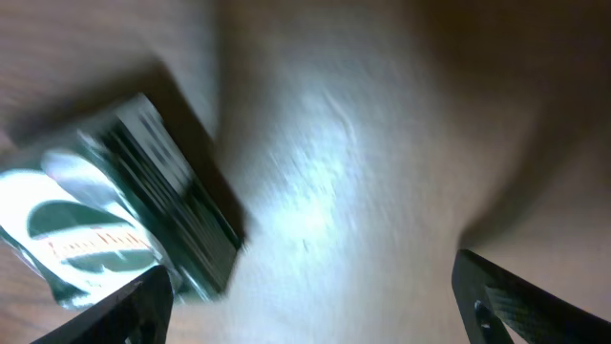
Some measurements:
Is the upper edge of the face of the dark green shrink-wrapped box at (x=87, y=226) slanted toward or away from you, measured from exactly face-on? Toward me
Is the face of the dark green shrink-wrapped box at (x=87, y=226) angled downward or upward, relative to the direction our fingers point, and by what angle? 8° downward
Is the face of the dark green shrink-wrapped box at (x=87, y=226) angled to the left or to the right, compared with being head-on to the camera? To the left
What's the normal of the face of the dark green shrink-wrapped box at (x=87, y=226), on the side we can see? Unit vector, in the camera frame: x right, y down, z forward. [-0.15, 0.54, -0.83]
